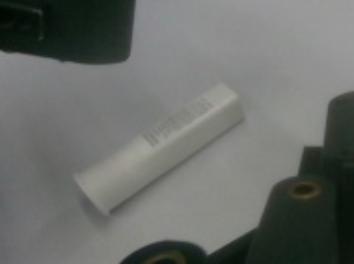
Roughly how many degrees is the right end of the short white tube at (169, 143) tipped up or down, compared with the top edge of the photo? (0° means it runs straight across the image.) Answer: up by 34 degrees
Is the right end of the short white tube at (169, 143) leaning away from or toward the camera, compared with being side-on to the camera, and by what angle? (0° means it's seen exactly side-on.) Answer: away by 5 degrees
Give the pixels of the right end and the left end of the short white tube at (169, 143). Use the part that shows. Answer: (237, 96) and (89, 198)
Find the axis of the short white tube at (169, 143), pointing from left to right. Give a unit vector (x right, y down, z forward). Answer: (0.81, -0.58, 0.11)
